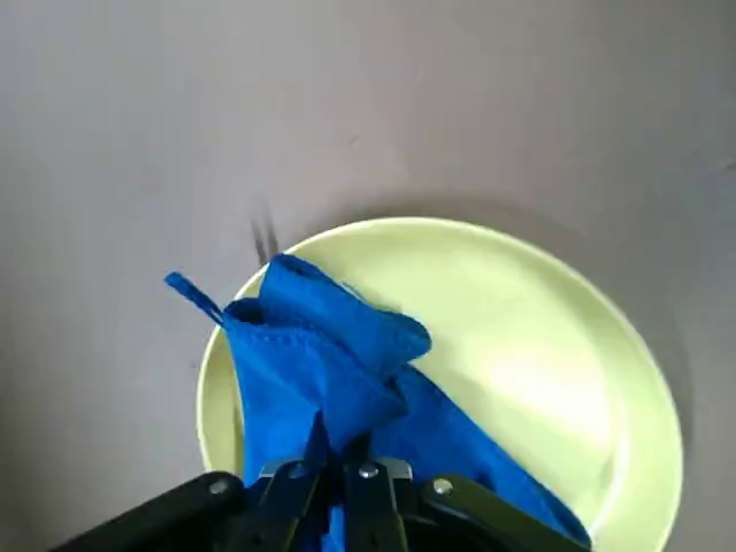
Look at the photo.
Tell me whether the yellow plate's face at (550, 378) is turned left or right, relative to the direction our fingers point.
Left.
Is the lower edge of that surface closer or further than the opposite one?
Further.
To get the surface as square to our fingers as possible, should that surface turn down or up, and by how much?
Turn it 7° up.
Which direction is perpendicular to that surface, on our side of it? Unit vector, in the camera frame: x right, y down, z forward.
(-0.30, 0.22, -0.93)
